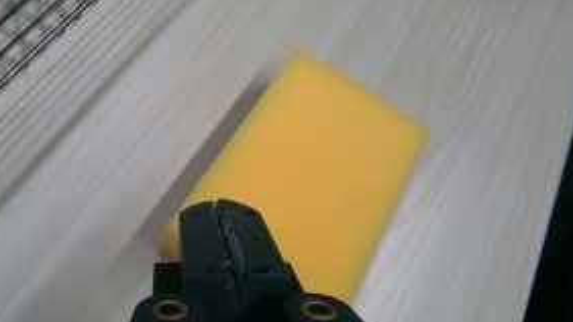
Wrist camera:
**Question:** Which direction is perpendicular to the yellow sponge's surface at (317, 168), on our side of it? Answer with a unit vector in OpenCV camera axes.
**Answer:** [0.38, -0.43, -0.82]

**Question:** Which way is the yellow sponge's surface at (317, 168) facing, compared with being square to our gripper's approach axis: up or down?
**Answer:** up

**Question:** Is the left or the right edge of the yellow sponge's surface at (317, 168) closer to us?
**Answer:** left

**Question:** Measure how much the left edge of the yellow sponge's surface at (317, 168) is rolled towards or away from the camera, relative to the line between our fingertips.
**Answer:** 10° towards

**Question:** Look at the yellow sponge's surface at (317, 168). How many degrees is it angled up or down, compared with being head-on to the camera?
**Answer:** 28° up

